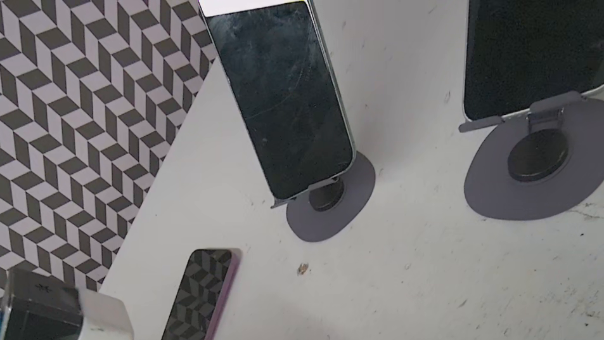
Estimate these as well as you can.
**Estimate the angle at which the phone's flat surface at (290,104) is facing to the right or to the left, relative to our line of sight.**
13 degrees to the left

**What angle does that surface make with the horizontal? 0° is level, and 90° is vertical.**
56 degrees

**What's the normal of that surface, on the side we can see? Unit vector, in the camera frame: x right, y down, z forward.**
[-0.20, 0.20, -0.96]

